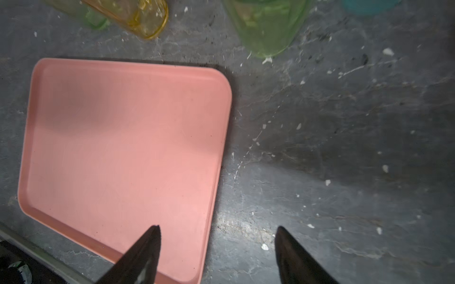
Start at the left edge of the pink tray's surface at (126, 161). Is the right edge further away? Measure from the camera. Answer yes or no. no
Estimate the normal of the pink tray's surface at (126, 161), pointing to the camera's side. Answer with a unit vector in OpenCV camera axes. (-0.24, -0.01, -0.97)
